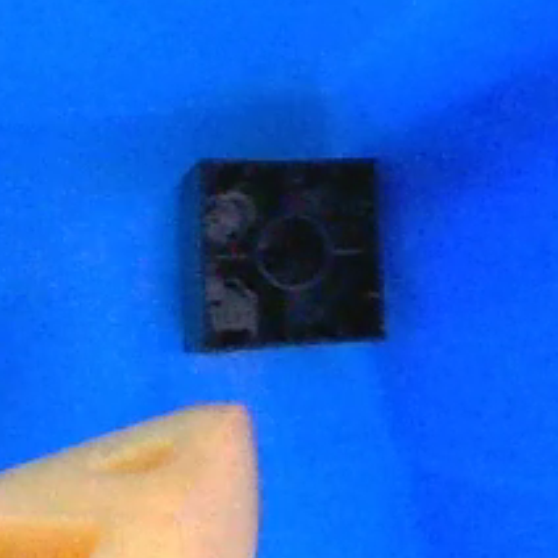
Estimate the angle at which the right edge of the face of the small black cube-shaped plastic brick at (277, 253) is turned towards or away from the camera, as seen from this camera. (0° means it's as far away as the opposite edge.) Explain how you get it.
Normal (right, down, forward): [0.12, 0.04, -0.99]
Result: 7° away from the camera.

